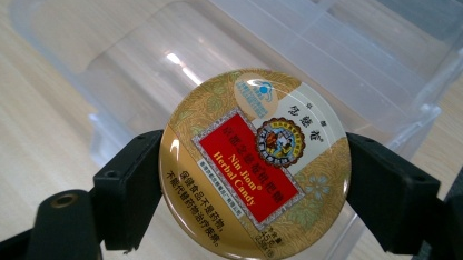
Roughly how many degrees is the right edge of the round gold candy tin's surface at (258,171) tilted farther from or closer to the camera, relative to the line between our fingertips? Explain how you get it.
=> Normal (right, down, forward): x=0.01, y=-0.10, z=-1.00
Line between the fingertips: x=1.00, y=0.01, z=0.03
Result: 1° closer
